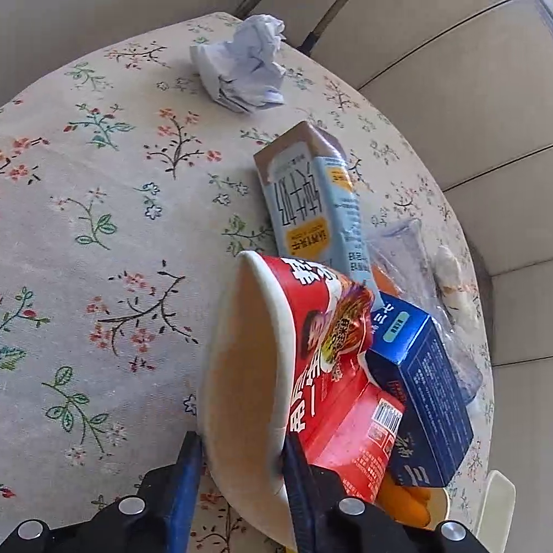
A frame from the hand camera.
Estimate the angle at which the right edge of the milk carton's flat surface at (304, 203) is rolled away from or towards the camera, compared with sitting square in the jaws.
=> 54° towards the camera
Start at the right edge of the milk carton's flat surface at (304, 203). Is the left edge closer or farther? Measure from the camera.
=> farther
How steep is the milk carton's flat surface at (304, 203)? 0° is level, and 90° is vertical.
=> 87°
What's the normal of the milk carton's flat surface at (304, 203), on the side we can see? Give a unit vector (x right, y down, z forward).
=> [-0.75, 0.04, -0.66]
